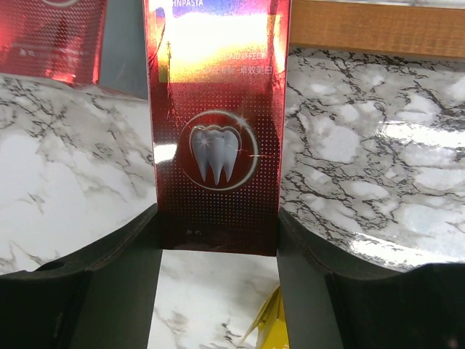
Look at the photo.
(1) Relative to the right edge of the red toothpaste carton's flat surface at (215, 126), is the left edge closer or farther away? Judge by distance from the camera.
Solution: Farther away
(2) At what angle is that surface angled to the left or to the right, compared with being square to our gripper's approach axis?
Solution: 6 deg left
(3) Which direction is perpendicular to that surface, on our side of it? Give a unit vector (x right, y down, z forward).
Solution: x=-0.10, y=0.27, z=-0.96
